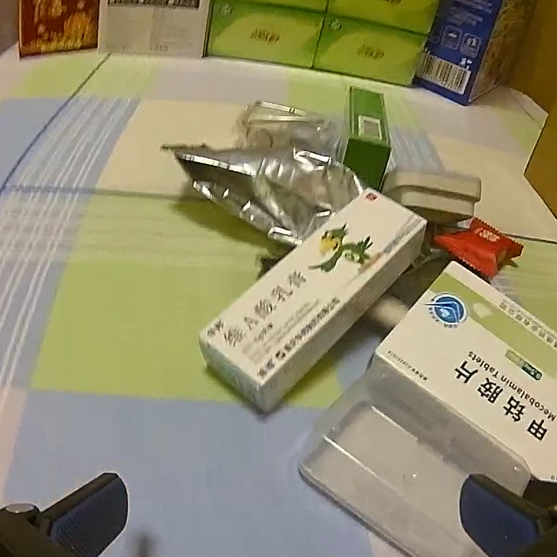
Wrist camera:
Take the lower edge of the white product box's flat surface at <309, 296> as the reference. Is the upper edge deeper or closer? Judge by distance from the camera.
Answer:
deeper
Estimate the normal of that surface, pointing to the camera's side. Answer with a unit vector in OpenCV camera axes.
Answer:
[-0.03, -0.61, -0.79]
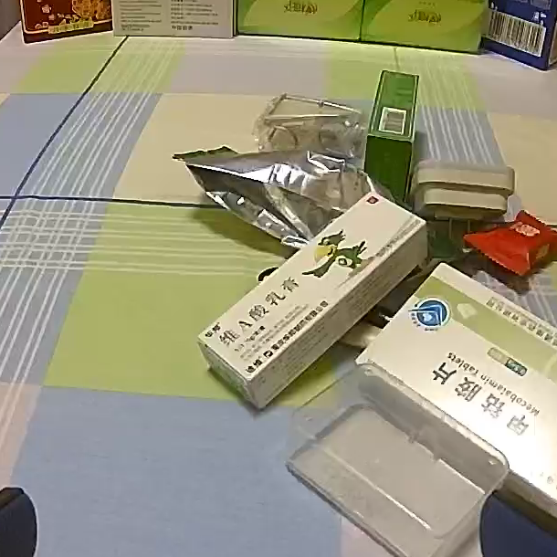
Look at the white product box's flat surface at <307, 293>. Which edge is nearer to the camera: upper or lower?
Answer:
lower
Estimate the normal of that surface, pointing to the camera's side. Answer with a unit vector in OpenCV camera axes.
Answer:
[-0.17, -0.64, -0.75]
